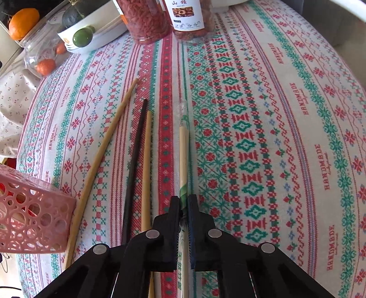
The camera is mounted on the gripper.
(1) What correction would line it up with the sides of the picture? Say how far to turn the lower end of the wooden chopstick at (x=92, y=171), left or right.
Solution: turn it right by 21 degrees
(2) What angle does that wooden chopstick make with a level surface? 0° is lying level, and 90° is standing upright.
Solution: 1 degree
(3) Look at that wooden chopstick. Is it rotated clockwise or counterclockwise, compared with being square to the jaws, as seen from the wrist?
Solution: clockwise
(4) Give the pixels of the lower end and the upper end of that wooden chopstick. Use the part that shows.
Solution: (x=66, y=270) and (x=138, y=78)
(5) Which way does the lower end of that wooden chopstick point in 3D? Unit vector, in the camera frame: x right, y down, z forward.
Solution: (-0.32, 0.90, -0.29)
